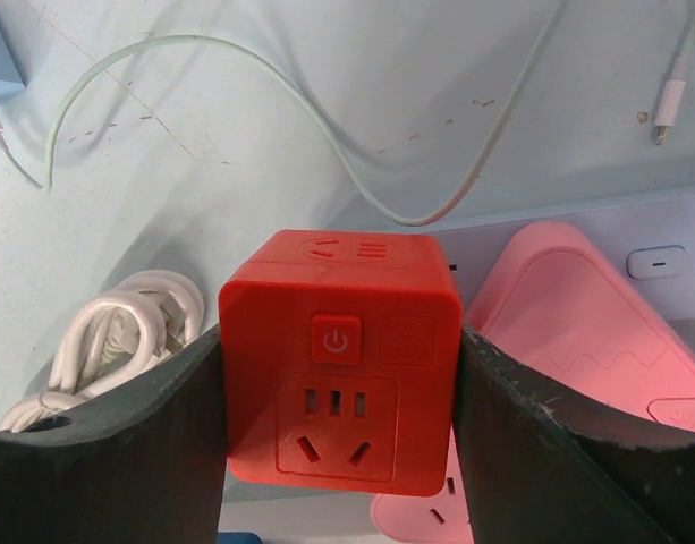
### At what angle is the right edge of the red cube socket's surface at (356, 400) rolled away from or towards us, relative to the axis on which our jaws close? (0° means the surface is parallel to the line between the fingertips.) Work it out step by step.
Normal (right, down, forward): x=-0.10, y=0.20, z=-0.97
Line between the fingertips: x=1.00, y=0.00, z=0.01
Result: 6 degrees towards

